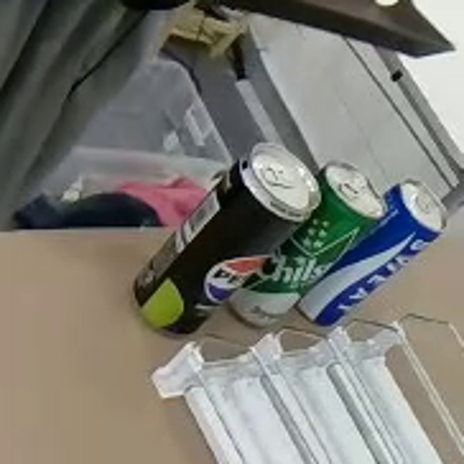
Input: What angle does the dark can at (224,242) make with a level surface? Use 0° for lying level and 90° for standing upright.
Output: 86°
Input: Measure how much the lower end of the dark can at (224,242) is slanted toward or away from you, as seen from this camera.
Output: Away by 31°
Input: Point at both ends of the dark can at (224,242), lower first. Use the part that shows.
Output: (147,323) and (303,163)
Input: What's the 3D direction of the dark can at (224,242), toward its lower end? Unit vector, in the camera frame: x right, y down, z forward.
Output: (-0.60, 0.62, 0.50)
